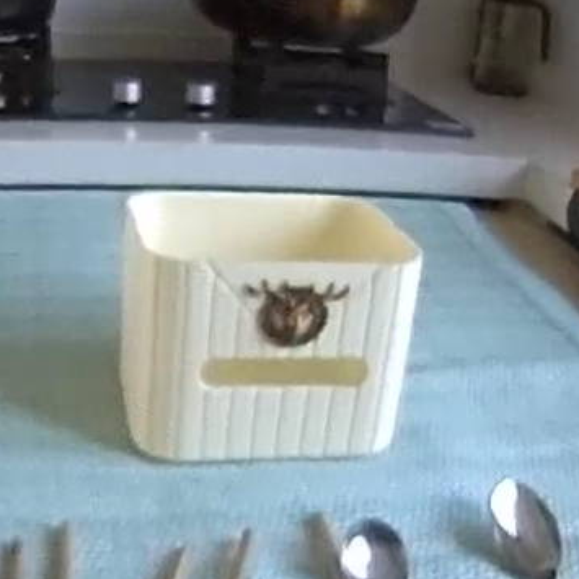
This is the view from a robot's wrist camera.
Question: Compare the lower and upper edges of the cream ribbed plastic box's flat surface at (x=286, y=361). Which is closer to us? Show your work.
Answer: Normal (right, down, forward): x=0.23, y=0.39, z=-0.89
Result: upper

